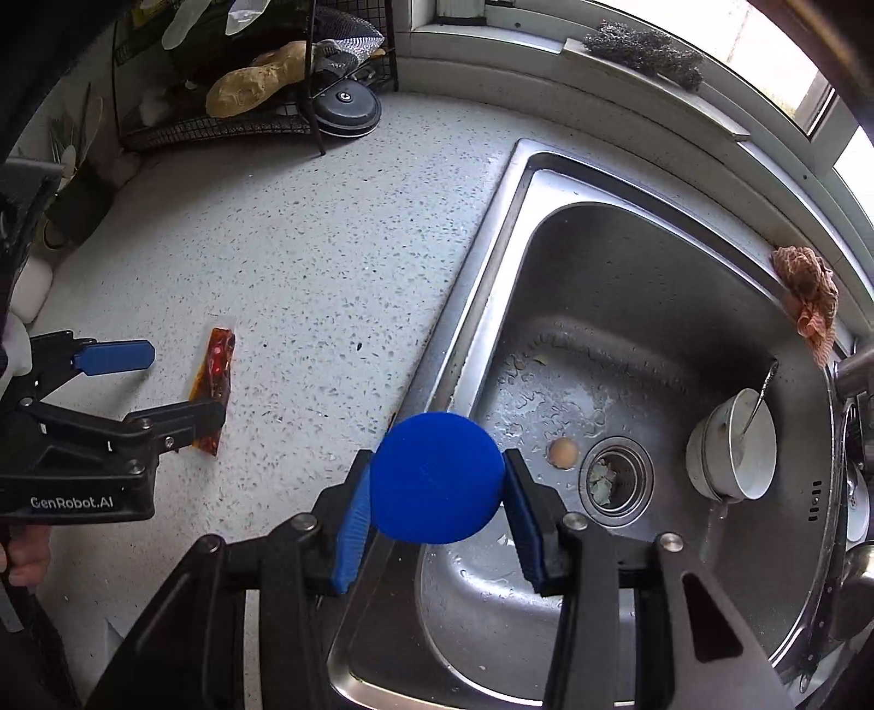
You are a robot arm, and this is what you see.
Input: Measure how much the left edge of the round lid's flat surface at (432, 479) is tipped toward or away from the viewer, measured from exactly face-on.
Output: Away by 2°
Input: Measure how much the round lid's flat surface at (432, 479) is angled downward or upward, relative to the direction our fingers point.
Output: Up by 33°
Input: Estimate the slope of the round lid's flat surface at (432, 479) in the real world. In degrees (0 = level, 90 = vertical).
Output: 3°
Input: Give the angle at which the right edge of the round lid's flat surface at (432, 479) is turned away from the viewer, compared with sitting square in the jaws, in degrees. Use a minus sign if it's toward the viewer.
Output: -1
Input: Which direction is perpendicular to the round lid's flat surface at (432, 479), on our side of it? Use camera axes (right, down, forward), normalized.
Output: (-0.03, -0.36, -0.93)
